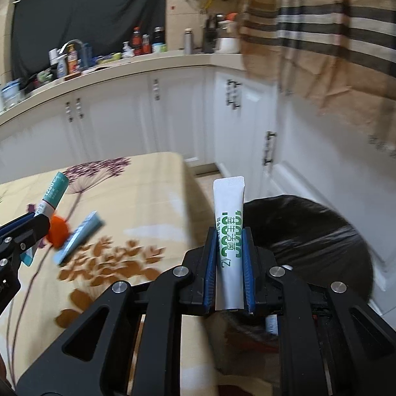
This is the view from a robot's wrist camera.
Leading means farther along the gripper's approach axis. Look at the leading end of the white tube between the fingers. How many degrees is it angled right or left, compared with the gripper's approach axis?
left by 2°
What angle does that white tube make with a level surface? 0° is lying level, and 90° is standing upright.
10°
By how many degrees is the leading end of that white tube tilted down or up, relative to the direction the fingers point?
up by 33°
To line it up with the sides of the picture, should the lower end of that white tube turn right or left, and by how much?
turn it left by 2°
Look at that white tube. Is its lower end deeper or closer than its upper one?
closer
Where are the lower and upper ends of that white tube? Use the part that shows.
<231, 309> and <227, 176>
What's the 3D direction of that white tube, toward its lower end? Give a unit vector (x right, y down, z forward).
(-0.08, 0.79, -0.61)
